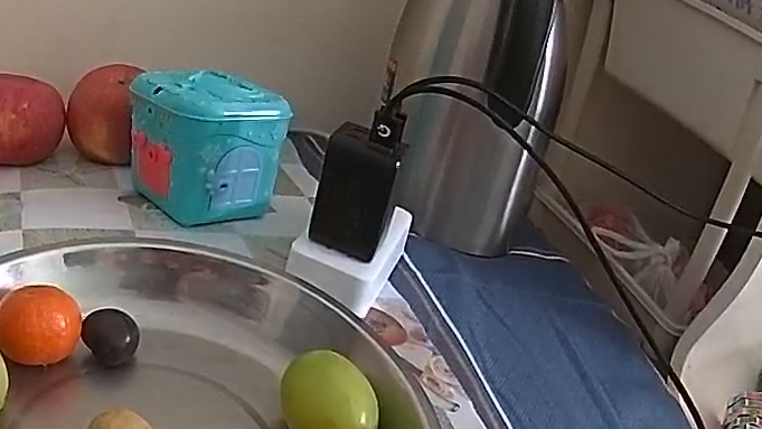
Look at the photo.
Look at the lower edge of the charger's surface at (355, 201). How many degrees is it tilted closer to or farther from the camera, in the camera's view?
farther from the camera by 20 degrees
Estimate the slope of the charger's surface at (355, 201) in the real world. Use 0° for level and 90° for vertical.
90 degrees
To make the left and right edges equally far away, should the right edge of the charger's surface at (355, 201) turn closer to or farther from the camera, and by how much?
turn it farther from the camera by 14 degrees
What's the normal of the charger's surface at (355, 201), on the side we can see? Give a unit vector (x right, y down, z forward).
x=-0.20, y=0.34, z=-0.92
